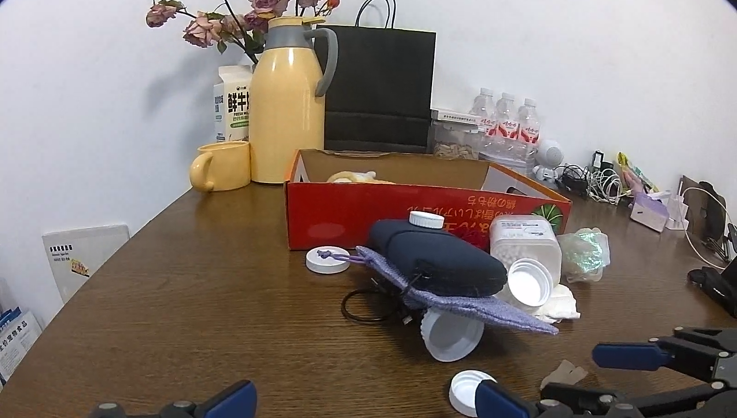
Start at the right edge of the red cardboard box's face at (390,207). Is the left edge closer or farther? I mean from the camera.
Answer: Closer.
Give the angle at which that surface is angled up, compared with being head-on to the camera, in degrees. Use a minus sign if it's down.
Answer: -22
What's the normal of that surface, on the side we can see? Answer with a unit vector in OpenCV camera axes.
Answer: (0.14, 0.37, -0.92)
